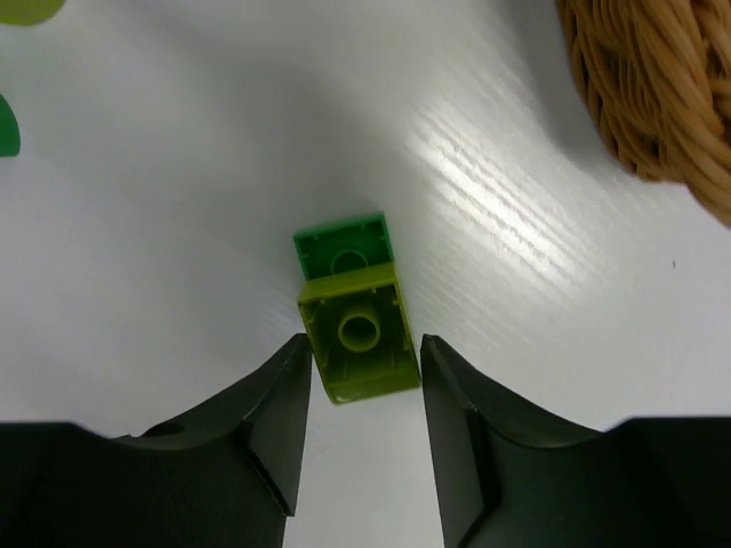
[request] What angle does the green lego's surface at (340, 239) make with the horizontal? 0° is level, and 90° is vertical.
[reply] 1°
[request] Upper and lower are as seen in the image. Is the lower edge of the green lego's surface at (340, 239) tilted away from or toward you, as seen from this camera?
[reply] away
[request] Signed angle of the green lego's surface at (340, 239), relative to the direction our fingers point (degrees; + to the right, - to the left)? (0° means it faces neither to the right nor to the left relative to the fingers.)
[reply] 0
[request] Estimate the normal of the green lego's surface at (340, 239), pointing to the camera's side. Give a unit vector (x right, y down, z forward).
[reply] [-0.01, 0.29, -0.96]
